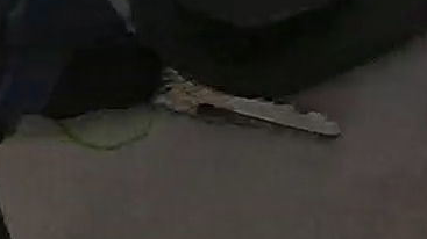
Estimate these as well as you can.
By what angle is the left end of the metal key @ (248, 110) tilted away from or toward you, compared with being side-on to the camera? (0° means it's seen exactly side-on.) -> 2 deg away
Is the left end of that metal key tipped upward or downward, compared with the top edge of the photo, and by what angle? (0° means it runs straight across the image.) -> 11 deg up
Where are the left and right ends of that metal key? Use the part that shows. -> (156, 89) and (341, 126)
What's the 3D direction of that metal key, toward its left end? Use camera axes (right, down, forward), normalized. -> [-0.97, -0.22, 0.07]
